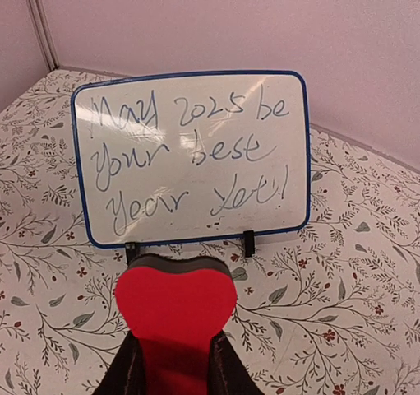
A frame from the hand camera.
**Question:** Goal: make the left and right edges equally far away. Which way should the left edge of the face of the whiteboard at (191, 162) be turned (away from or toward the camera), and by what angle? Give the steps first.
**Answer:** Normal (right, down, forward): [0.13, 0.21, -0.97]
Result: Turn it 4 deg away from the camera.

